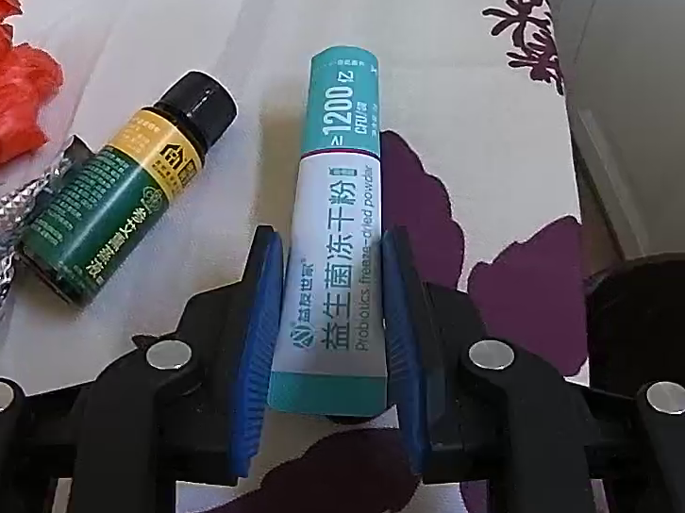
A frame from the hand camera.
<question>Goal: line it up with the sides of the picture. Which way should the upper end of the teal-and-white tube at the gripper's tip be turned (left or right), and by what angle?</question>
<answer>Turn it 3 degrees left.</answer>
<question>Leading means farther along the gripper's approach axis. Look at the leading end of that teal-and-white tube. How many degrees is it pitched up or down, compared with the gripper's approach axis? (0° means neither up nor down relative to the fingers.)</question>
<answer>38 degrees up.</answer>
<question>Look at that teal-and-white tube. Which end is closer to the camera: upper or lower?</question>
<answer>Lower.</answer>
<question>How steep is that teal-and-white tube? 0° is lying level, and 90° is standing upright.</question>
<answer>5 degrees.</answer>
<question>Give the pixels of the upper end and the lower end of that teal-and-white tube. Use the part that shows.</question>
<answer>(344,46) and (326,417)</answer>
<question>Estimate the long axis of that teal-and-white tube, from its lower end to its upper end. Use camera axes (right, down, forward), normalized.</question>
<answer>(0.04, -0.93, 0.37)</answer>
